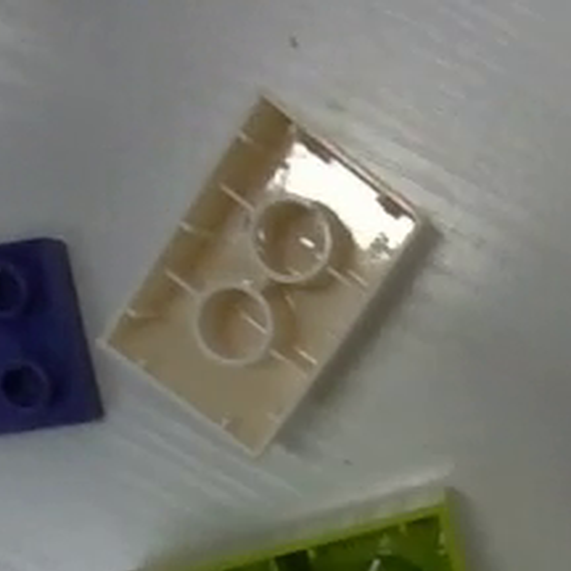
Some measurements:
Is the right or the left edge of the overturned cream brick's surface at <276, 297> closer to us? The right edge.
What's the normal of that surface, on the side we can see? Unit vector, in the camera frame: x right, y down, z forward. (-0.17, -0.09, -0.98)
